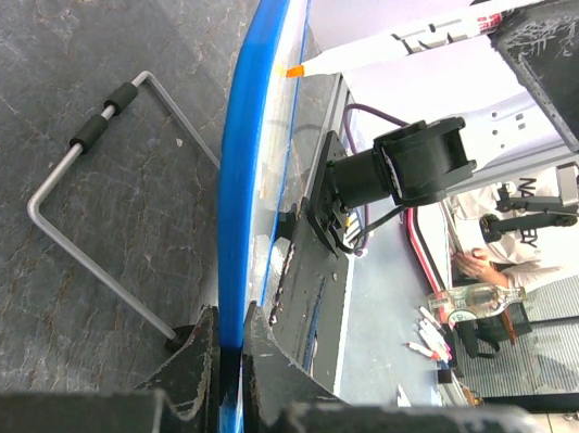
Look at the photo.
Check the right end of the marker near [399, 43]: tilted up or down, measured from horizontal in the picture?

up

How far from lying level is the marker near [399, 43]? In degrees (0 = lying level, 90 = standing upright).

65°

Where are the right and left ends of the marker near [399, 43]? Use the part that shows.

[541, 4] and [286, 74]

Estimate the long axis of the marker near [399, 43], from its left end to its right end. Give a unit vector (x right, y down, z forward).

[0.98, -0.21, -0.01]

